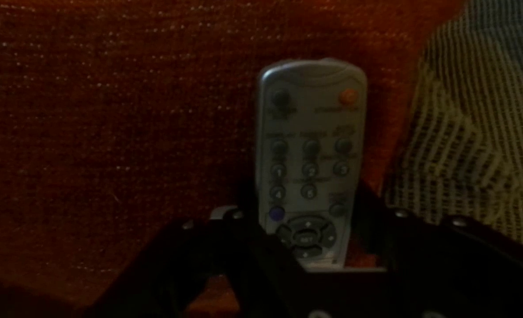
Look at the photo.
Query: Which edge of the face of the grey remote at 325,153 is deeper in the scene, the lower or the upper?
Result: the lower edge
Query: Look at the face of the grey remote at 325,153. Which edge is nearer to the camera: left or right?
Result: the left edge
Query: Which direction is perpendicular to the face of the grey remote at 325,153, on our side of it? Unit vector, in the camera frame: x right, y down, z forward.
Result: (0.14, 0.30, -0.94)
